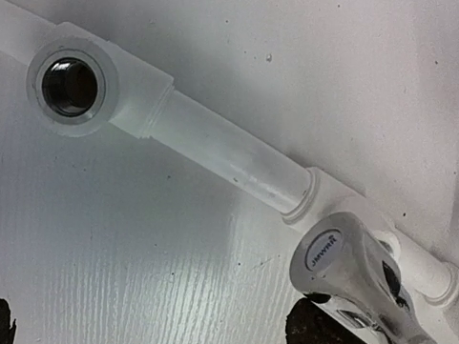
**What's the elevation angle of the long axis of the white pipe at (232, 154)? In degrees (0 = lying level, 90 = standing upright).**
2°

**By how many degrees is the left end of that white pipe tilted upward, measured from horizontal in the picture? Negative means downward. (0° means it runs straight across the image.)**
32

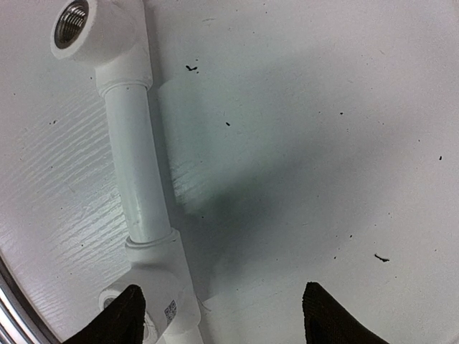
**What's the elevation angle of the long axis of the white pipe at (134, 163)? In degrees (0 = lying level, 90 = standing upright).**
1°

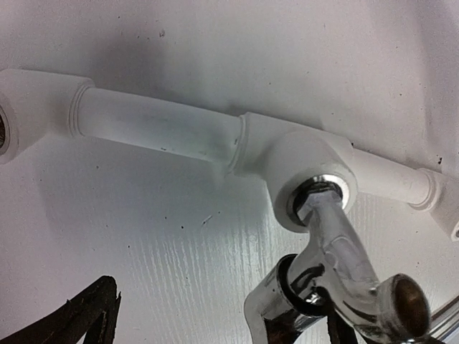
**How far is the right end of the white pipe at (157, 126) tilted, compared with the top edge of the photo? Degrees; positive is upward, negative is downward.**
-13

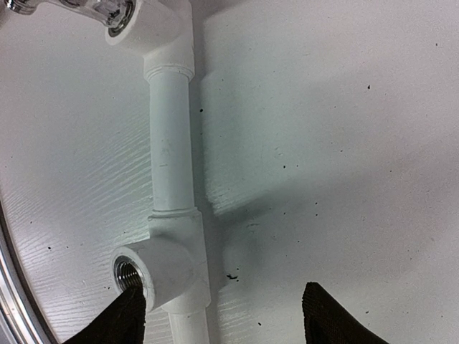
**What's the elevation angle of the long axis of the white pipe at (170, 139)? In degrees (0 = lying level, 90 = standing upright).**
1°

